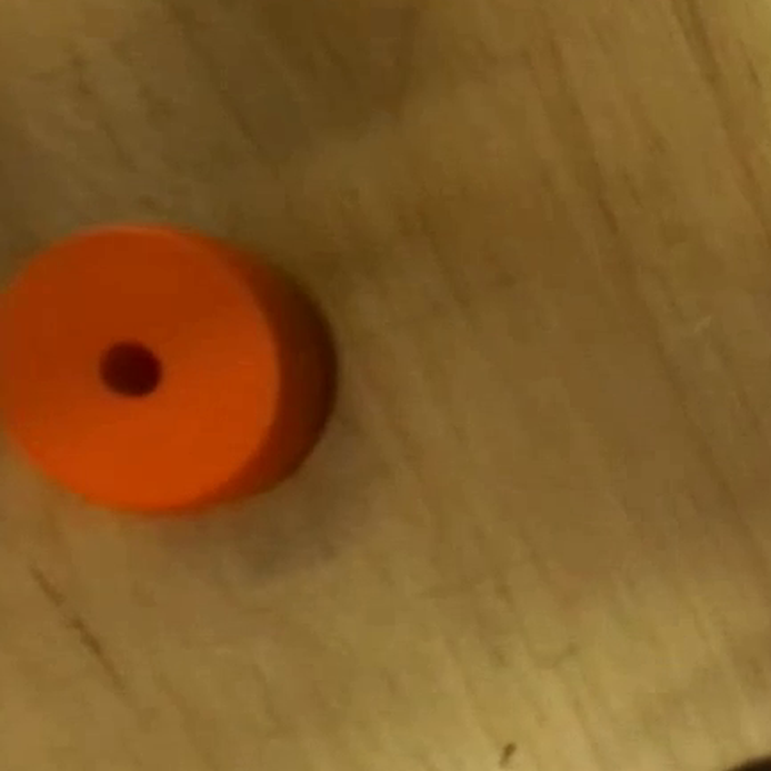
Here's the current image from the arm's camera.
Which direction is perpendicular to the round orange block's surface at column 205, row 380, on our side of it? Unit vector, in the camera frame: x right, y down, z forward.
[-0.46, 0.05, -0.89]
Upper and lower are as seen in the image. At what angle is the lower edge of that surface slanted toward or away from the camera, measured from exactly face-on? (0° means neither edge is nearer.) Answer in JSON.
{"direction": "away", "degrees": 4}
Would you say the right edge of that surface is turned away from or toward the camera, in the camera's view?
toward
